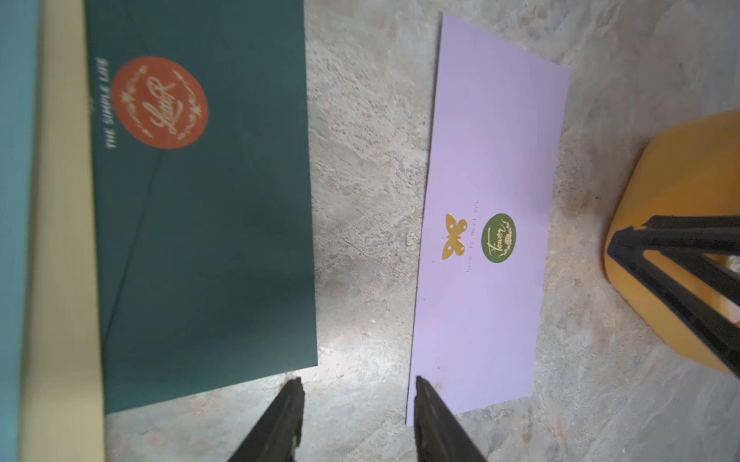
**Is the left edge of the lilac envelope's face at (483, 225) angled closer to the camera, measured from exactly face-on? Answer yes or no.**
yes

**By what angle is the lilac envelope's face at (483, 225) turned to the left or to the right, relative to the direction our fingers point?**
to the right by 23 degrees

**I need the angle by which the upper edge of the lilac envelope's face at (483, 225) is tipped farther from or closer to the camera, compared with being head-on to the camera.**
closer to the camera by 7 degrees

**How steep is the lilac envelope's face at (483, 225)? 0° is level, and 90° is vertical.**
0 degrees

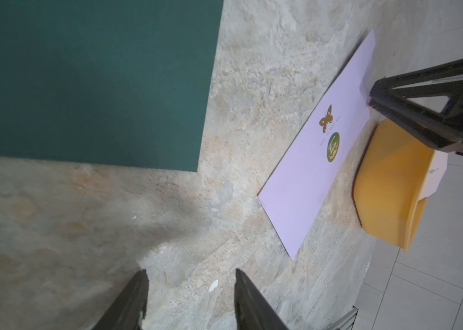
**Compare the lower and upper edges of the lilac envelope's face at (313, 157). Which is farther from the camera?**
the lower edge

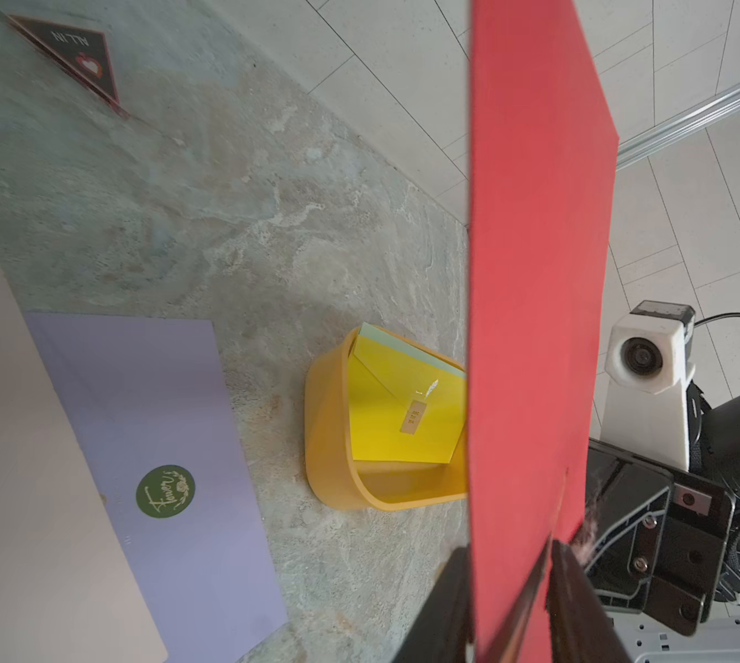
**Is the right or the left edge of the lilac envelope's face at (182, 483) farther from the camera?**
the right edge

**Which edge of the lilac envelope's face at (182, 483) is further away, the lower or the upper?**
the upper edge

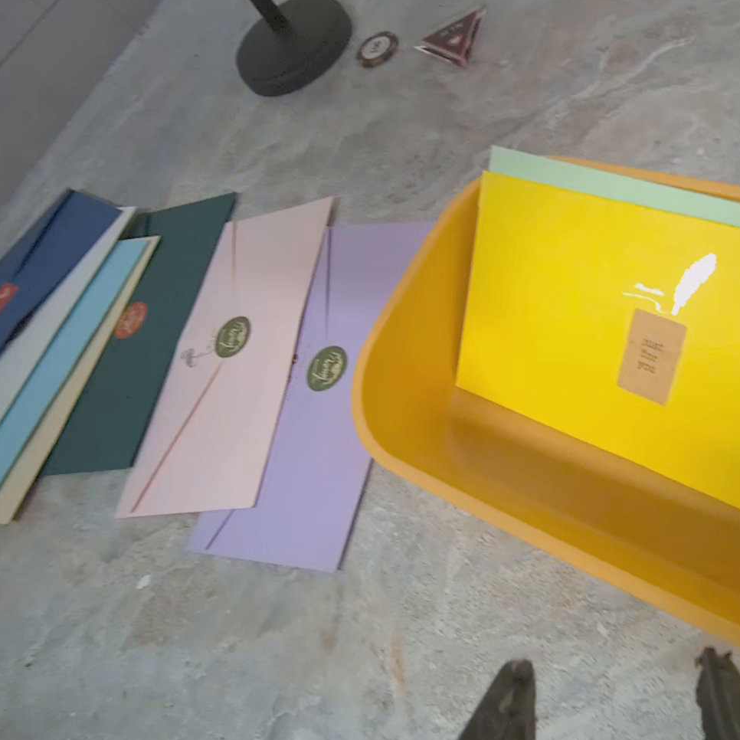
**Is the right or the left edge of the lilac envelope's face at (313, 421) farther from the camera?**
the left edge

